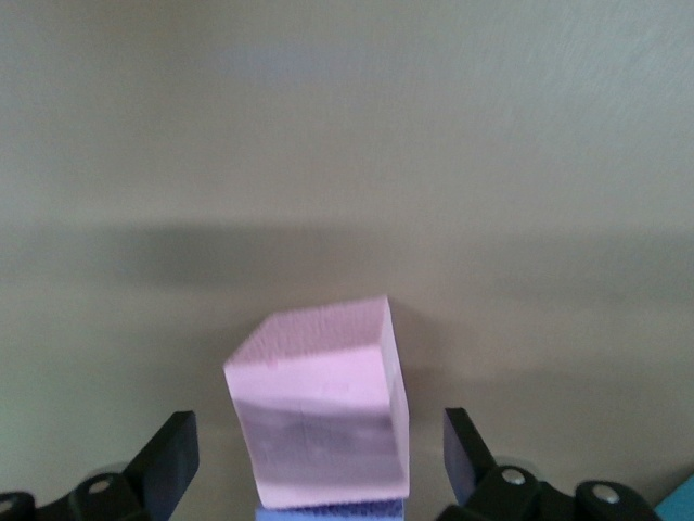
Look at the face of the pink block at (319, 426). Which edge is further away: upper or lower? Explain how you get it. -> Normal (right, down, forward): x=-0.11, y=0.24, z=-0.96
Result: Lower.
